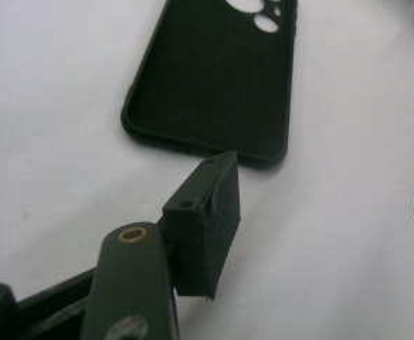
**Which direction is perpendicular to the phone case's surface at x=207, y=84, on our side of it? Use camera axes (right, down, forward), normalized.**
(0.09, -0.45, -0.89)

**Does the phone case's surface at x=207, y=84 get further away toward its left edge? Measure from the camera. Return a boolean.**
false

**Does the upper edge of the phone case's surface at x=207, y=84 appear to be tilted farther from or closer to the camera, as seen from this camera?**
farther

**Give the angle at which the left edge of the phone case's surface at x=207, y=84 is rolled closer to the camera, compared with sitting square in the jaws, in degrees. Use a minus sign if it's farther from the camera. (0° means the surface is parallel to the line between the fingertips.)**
20

